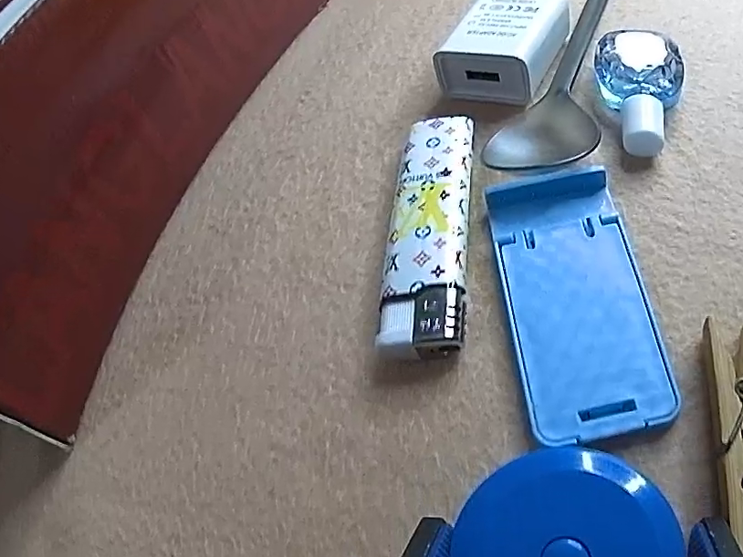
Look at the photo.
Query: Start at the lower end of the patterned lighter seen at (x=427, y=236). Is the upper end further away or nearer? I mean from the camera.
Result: further away
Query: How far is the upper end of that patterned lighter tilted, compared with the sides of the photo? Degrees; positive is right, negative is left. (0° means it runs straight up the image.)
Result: 5
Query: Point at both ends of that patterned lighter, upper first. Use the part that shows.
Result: (x=440, y=114) and (x=420, y=359)
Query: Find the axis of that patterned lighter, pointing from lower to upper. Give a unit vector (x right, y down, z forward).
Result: x=0.09, y=-0.85, z=0.52
